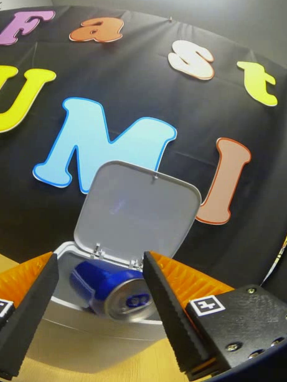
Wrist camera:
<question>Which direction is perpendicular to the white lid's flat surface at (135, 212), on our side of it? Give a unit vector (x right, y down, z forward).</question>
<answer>x=0.06, y=0.15, z=-0.99</answer>
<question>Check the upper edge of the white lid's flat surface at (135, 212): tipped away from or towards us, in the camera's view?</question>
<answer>Towards</answer>
